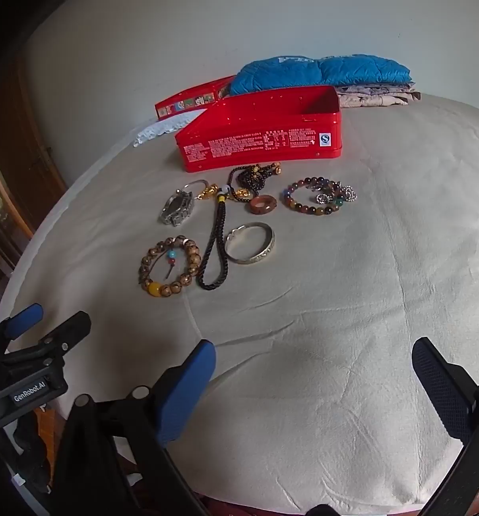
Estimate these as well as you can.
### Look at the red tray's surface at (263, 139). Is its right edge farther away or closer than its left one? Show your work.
Normal (right, down, forward): x=-0.22, y=0.76, z=-0.61
Result: closer

